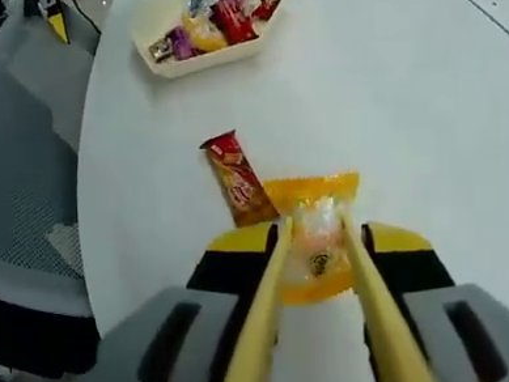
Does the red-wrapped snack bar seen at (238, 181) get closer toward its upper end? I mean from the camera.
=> No.
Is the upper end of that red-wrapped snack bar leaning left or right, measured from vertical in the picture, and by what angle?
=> 26 degrees left.
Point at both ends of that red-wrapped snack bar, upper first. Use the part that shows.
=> (217, 136) and (260, 225)
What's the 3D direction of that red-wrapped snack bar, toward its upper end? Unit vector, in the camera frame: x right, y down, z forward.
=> x=-0.42, y=-0.84, z=0.35
